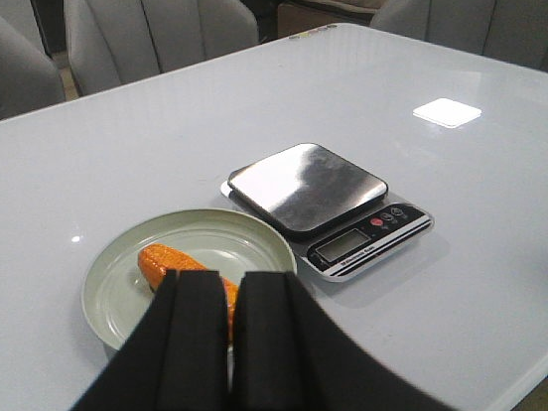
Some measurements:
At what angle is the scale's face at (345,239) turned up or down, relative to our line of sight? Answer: up by 45 deg
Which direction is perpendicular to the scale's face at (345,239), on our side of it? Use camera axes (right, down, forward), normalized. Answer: (0.05, -0.75, -0.66)
